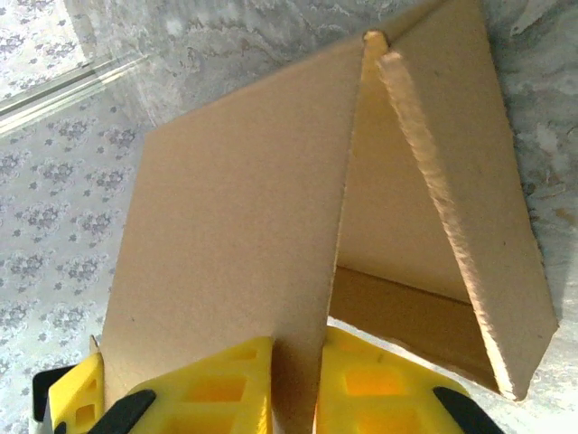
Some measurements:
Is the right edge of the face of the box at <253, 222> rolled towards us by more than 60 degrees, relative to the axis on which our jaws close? no
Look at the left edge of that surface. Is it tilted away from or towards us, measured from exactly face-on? away
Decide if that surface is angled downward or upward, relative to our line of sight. up
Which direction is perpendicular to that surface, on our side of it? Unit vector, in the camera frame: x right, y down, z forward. [-0.77, -0.15, -0.62]
